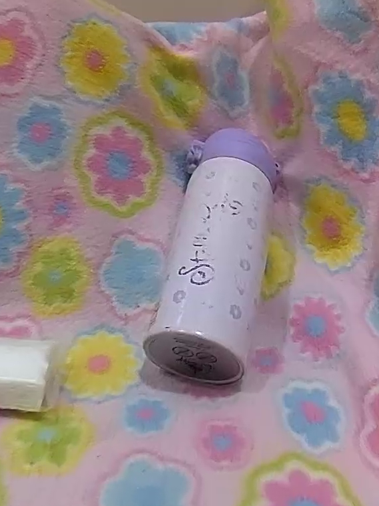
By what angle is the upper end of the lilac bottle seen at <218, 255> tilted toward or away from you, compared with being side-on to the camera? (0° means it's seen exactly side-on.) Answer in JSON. {"direction": "away", "degrees": 39}
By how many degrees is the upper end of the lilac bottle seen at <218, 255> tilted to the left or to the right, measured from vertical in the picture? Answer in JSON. {"direction": "right", "degrees": 12}
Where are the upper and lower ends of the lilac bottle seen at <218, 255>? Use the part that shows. <242, 129> and <188, 381>
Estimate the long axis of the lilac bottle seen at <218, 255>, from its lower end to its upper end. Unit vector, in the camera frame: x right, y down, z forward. [0.22, -0.78, 0.59]
